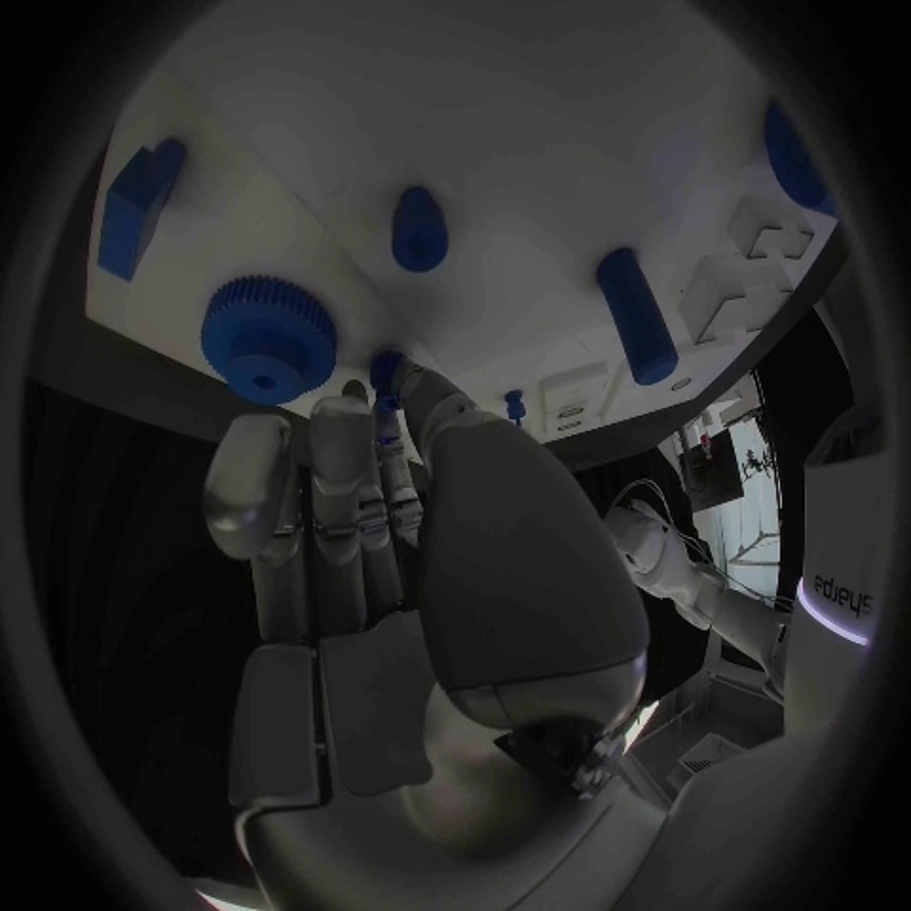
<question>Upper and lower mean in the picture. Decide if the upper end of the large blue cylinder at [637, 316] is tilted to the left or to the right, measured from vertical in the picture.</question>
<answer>Left.</answer>
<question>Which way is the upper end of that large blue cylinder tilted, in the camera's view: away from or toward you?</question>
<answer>Away.</answer>
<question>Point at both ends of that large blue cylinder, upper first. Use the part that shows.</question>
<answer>[609, 255] and [661, 380]</answer>
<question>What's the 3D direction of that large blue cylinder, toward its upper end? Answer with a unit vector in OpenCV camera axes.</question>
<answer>(-0.18, -0.96, 0.23)</answer>
